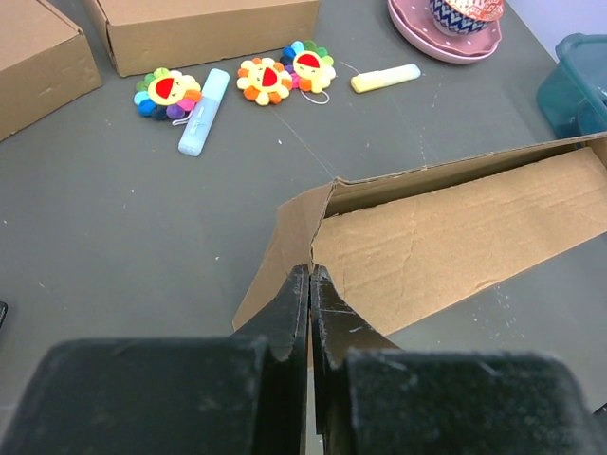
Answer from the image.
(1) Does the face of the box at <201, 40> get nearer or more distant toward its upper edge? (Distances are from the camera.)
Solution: nearer
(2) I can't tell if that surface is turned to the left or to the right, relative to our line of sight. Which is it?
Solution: to the right
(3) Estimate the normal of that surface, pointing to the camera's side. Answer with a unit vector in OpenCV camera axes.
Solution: [0.51, 0.78, -0.36]
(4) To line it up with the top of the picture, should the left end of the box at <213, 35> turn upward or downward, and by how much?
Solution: turn it 5 degrees upward
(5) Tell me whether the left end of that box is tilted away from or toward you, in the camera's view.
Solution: toward me
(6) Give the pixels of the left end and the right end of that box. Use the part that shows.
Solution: <97, 46> and <320, 26>
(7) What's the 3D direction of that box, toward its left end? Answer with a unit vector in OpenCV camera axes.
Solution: [-0.83, 0.32, -0.45]
